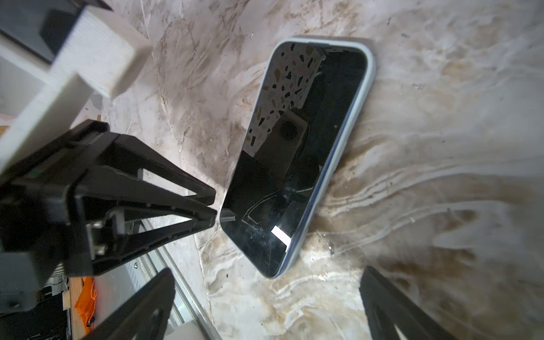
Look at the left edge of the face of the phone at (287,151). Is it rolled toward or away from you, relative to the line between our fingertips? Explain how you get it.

Normal (right, down, forward): [-0.59, -0.02, -0.81]
Line between the fingertips: [1.00, 0.00, 0.03]
Result: away

